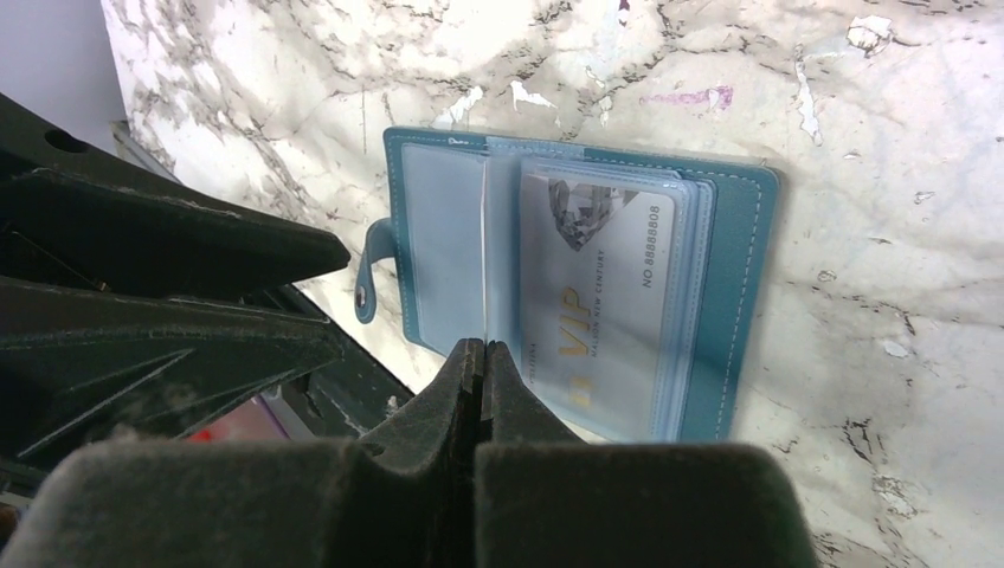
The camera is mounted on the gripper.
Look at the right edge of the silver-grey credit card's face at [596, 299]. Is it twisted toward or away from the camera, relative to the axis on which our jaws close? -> toward
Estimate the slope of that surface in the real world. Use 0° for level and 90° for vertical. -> 1 deg
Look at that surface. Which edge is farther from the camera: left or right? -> left
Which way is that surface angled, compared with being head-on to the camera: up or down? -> down
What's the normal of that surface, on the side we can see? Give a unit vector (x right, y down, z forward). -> [-0.67, 0.31, -0.67]
